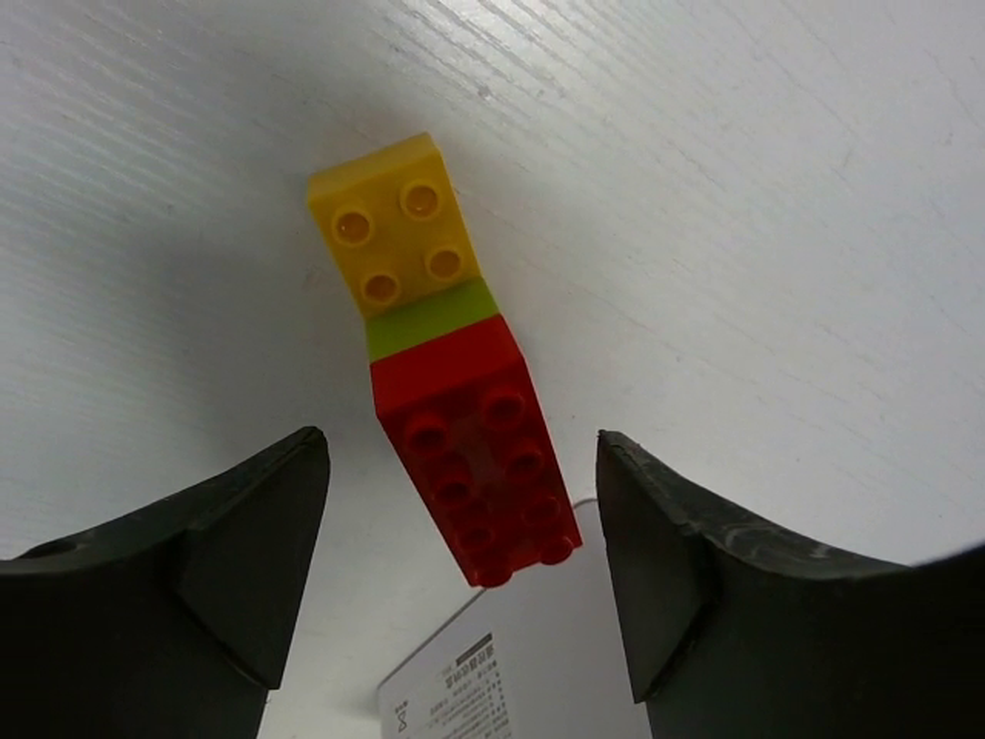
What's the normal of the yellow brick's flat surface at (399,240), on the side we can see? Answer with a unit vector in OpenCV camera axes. x=0.16, y=0.48, z=-0.86
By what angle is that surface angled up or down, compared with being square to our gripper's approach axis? up by 21°
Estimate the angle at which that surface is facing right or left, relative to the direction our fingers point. right by 10°
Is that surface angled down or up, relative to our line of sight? down
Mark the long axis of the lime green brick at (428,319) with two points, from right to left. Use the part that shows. (492,293) and (363,344)
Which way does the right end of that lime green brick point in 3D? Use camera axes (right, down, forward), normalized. x=0.93, y=-0.37, z=0.04
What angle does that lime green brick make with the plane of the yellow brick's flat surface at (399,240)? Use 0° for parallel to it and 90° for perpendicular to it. 3°
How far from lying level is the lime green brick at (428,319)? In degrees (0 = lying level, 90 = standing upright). 1°
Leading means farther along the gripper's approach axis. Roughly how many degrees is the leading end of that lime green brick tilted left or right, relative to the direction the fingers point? right by 72°
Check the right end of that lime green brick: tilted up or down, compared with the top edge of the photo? up
